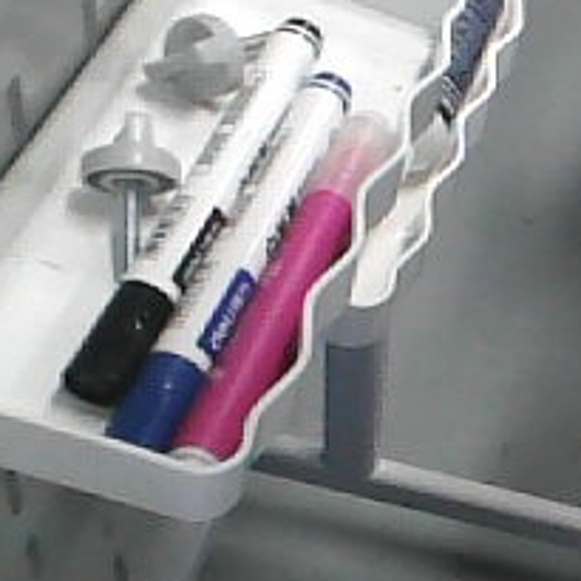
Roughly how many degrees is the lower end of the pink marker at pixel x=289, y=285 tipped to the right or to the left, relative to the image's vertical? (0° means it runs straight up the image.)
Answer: Left by 27 deg.
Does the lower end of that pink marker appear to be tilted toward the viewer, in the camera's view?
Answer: Yes.
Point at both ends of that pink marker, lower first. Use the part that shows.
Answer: x=199, y=463 and x=374, y=114
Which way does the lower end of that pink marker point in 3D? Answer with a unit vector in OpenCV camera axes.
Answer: [-0.34, 0.73, -0.59]
